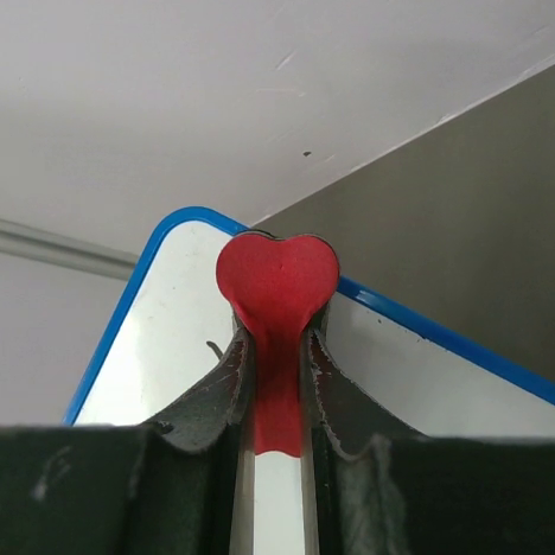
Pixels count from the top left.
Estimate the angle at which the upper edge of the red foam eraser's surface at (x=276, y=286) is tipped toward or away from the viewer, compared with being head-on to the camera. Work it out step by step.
Normal (right, down, forward): [0.06, 0.06, -1.00]
Result: 5° toward
